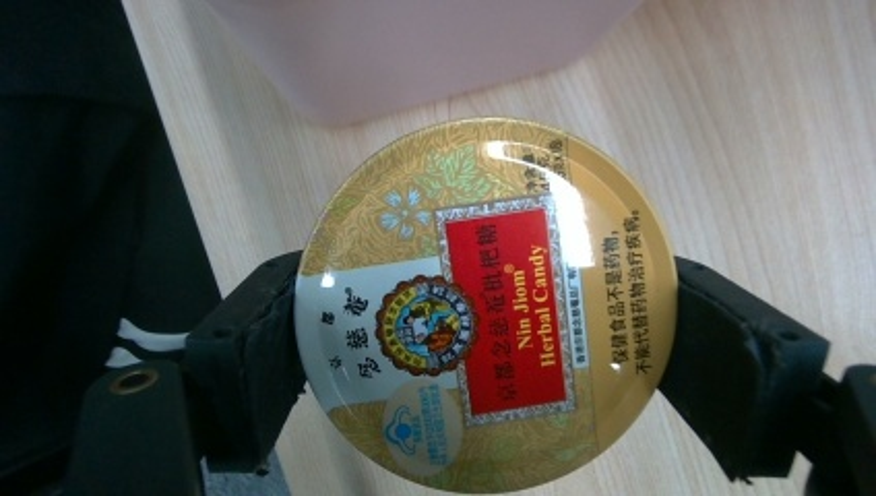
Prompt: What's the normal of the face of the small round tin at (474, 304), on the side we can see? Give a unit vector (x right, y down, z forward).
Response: [0.02, 0.10, -0.99]

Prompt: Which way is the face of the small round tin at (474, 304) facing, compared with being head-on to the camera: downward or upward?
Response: Down

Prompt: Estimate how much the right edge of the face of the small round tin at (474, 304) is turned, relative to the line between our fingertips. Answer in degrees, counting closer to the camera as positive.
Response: -1

